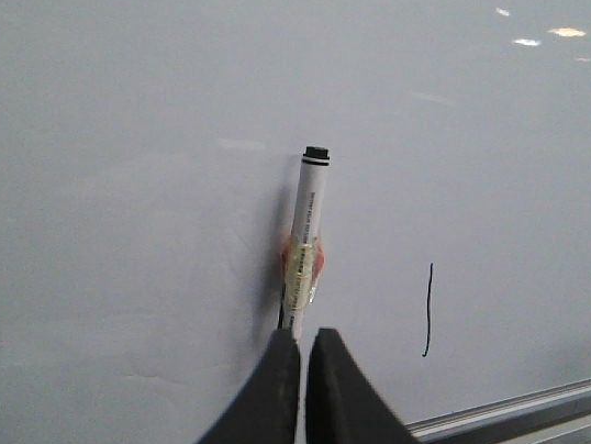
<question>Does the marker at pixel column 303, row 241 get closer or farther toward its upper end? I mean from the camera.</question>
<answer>closer</answer>
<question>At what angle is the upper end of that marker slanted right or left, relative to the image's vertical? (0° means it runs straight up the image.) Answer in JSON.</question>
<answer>{"direction": "right", "degrees": 8}</answer>
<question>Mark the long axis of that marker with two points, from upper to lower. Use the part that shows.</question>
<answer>column 317, row 147 and column 290, row 338</answer>
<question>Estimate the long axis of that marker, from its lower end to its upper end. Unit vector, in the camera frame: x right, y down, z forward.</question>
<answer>x=0.13, y=-0.97, z=-0.20</answer>
